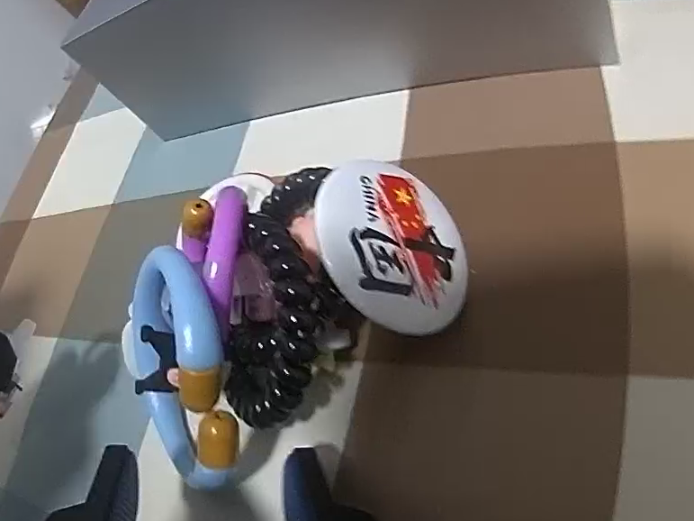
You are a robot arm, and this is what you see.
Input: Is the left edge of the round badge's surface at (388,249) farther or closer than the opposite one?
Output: closer
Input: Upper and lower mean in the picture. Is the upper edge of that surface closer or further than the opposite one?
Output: further
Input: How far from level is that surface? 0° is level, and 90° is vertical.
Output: 56°
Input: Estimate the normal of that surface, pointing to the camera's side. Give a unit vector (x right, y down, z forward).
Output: [0.53, -0.38, -0.76]
